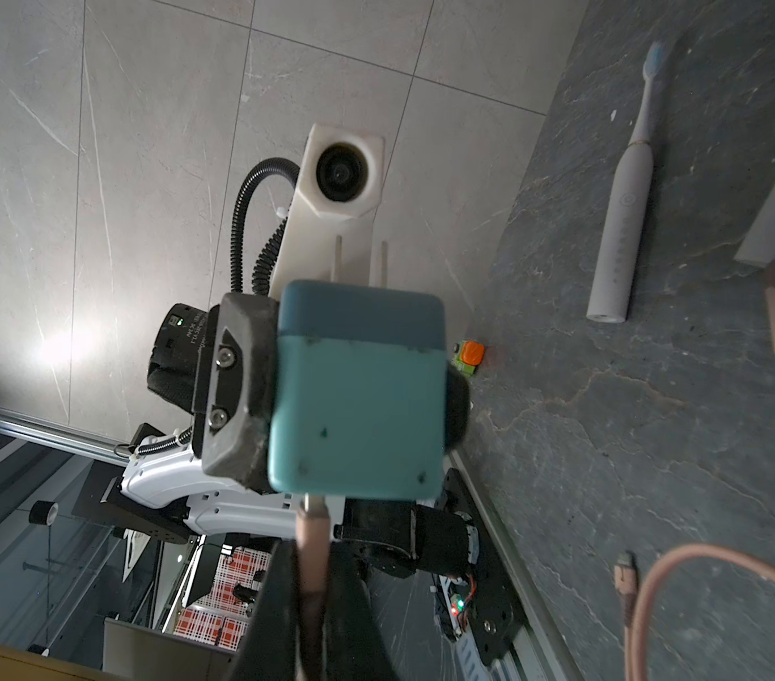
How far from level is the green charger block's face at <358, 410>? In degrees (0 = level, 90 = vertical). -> 87 degrees
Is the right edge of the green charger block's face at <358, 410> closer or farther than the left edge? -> farther
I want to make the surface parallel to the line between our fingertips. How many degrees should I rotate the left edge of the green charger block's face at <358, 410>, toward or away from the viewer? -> turn it away from the viewer by 5 degrees
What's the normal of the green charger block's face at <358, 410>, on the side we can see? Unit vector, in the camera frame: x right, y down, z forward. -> [0.26, -0.06, -0.96]
